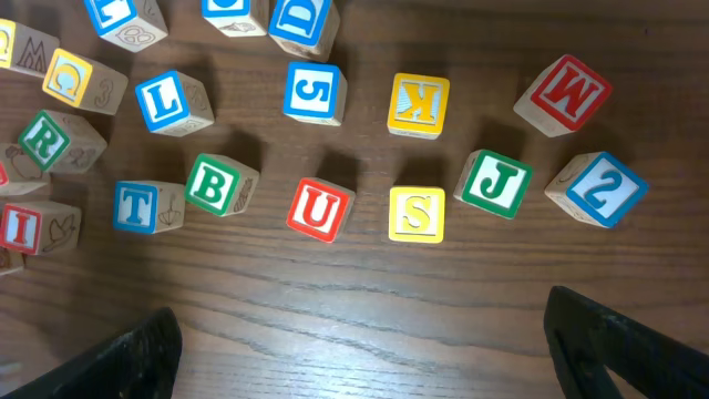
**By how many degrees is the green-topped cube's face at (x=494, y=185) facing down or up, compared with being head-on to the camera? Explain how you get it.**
Normal (right, down, forward): [-0.15, 0.05, -0.99]
Result: 1 deg down

